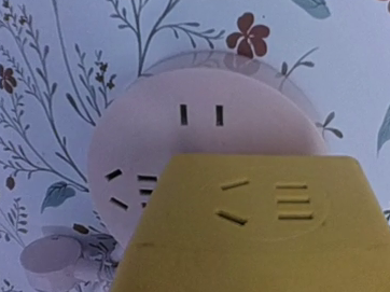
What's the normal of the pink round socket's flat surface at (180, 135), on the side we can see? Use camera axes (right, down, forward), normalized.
(-0.20, 0.40, -0.90)
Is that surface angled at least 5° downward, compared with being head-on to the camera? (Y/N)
Y
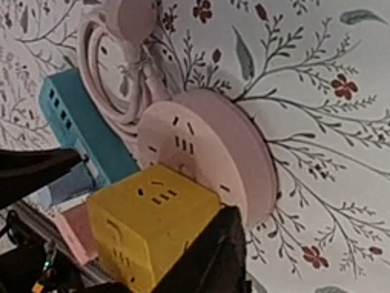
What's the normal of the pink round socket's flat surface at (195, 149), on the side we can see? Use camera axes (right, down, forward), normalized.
(-0.73, 0.36, -0.57)
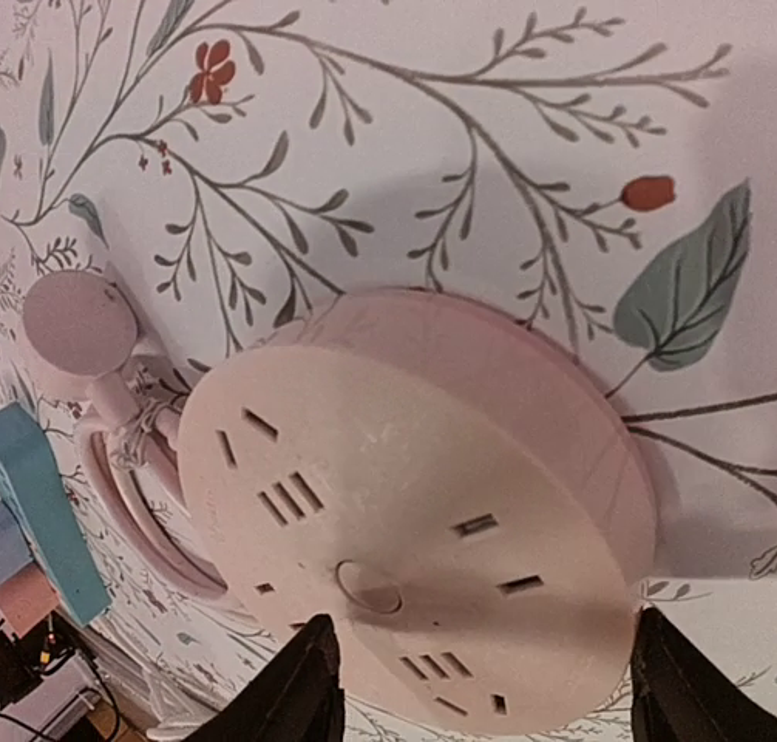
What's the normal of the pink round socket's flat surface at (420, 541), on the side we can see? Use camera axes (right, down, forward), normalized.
(-0.47, 0.37, -0.80)
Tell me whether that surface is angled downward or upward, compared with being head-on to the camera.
Downward.
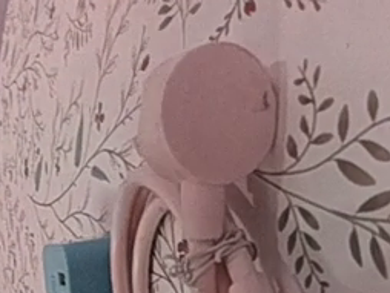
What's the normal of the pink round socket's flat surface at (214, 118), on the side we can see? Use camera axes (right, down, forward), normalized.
(0.43, -0.06, -0.90)
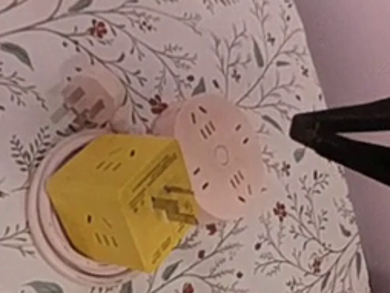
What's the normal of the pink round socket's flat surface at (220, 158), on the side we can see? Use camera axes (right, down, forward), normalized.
(0.70, -0.22, -0.68)
